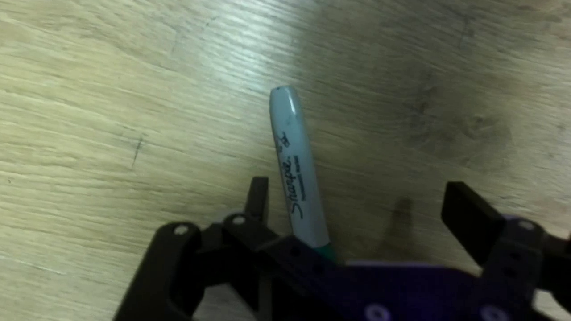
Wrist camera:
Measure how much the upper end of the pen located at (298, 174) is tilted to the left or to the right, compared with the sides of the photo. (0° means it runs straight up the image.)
12 degrees to the left.

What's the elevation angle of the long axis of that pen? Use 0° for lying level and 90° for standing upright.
4 degrees.

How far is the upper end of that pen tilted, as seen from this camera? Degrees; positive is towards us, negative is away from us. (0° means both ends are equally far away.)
6

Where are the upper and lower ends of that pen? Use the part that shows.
(280, 86) and (317, 264)

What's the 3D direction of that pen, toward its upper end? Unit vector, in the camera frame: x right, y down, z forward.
x=-0.21, y=-0.98, z=-0.05

